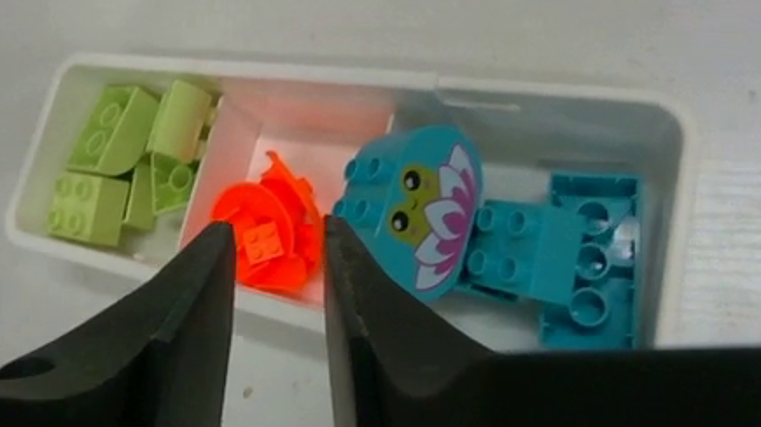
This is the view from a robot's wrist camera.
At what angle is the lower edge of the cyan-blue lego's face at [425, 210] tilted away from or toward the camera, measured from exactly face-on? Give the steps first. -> Normal (right, down, forward): [0.55, -0.01, -0.83]
Result: Toward by 1 degree
